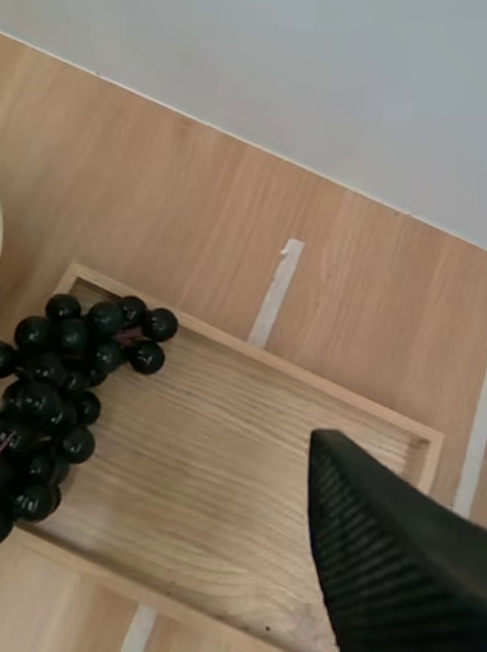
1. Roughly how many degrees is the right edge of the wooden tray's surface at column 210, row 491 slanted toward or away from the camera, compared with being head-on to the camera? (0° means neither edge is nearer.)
7 degrees away
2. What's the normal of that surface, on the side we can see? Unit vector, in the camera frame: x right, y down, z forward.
(0.18, -0.25, -0.95)
